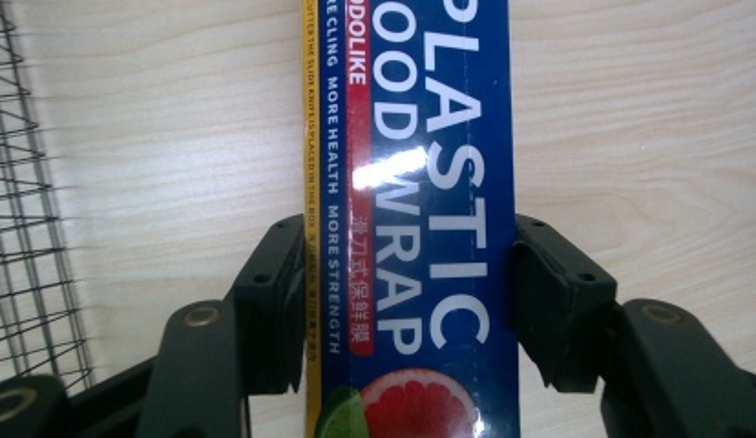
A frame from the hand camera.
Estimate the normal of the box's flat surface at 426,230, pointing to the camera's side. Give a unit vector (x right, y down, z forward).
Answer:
(0.21, -0.12, -0.97)
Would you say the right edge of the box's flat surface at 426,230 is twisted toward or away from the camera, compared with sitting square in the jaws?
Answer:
Away.
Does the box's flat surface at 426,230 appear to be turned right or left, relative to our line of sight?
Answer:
Right.
